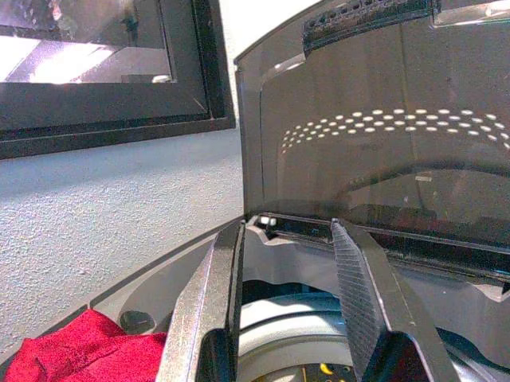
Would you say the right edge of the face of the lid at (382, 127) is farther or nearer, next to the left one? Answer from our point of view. nearer
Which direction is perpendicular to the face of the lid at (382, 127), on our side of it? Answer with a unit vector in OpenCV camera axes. x=-0.71, y=0.21, z=-0.67
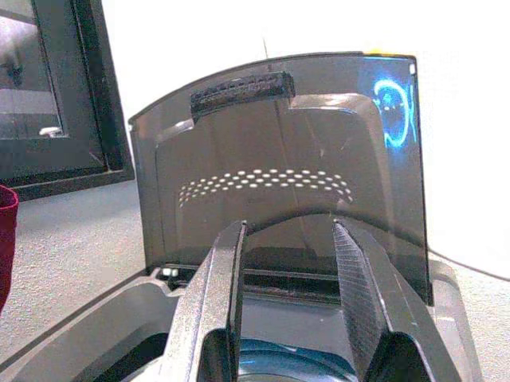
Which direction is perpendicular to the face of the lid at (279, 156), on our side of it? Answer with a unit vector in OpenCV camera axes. x=-0.48, y=0.15, z=-0.86
